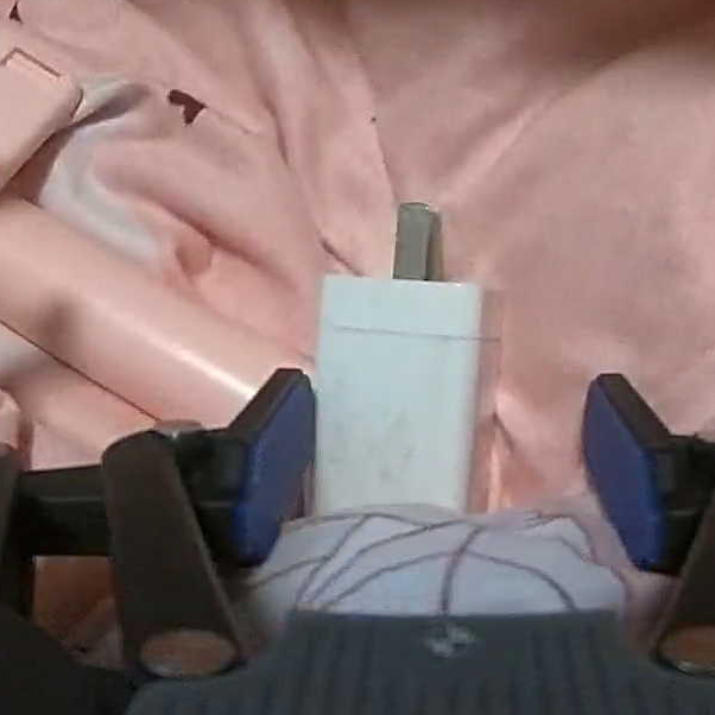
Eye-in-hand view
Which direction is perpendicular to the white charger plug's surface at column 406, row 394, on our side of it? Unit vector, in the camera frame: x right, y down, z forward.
x=-0.26, y=-0.18, z=-0.95
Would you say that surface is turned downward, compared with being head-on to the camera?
No
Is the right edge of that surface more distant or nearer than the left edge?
Nearer
